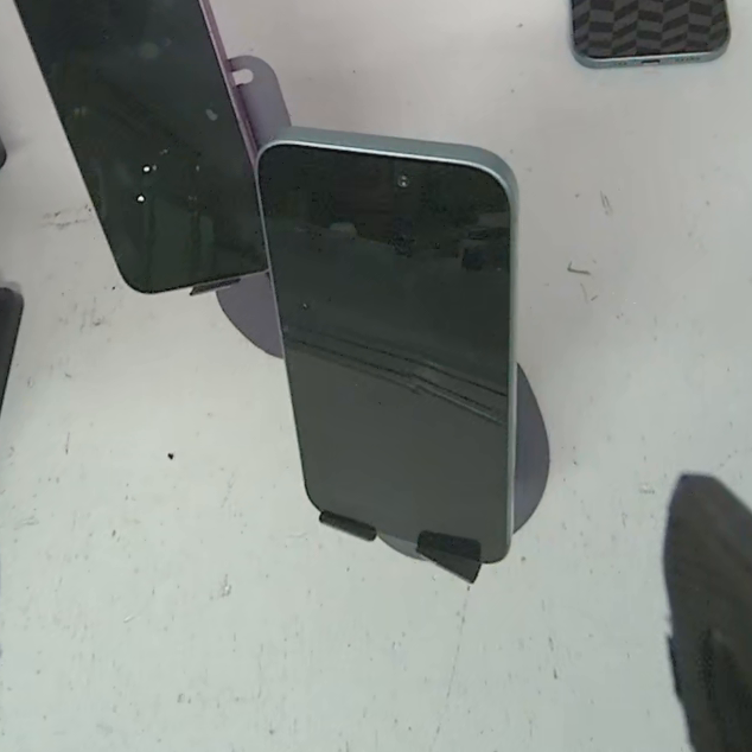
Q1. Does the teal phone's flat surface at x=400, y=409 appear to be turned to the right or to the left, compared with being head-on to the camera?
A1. Left

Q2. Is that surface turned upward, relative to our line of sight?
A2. No

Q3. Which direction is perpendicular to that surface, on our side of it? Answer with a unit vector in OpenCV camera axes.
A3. (-0.31, 0.73, -0.61)

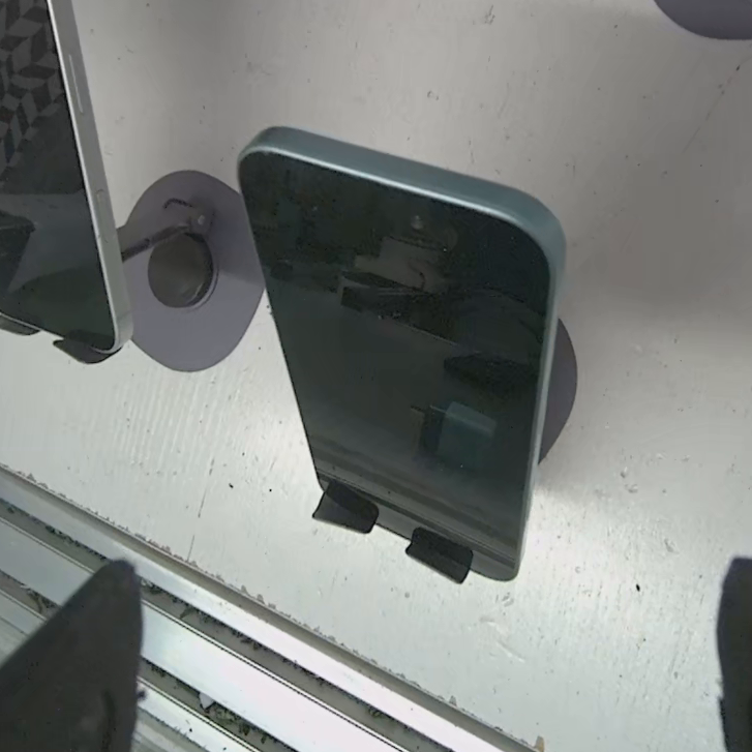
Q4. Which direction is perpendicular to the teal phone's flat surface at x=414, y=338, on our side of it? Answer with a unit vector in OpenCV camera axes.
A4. (-0.39, 0.75, -0.53)

